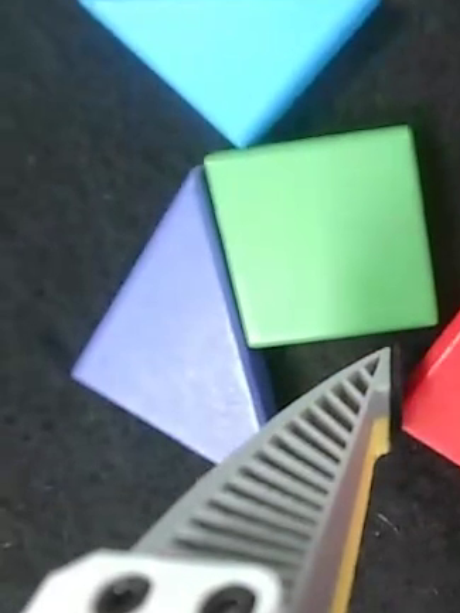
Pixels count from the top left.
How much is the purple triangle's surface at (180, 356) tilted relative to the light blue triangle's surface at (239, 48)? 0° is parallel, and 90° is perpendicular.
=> 3 deg
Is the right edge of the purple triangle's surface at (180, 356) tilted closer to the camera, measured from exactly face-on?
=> Yep
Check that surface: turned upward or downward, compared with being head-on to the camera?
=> Down
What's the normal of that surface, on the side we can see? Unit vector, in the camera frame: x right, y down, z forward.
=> [-0.28, 0.36, -0.89]
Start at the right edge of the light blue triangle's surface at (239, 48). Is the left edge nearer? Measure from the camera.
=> Nope
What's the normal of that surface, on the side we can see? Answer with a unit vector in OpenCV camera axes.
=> [-0.33, 0.36, -0.87]
